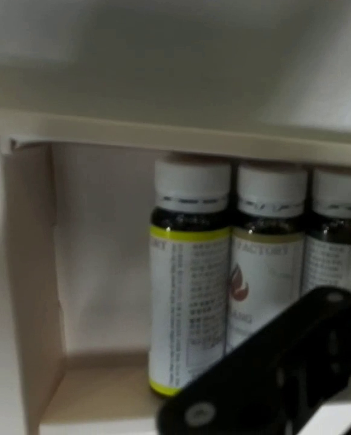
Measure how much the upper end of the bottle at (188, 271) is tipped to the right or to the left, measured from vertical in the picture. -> 1 degree to the right
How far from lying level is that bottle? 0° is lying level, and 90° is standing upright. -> 1 degree
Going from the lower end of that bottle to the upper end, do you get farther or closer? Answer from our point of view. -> closer
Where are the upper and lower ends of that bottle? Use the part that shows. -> (190, 155) and (186, 394)
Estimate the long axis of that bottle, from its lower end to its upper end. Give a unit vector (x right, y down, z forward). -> x=0.01, y=-0.97, z=-0.23
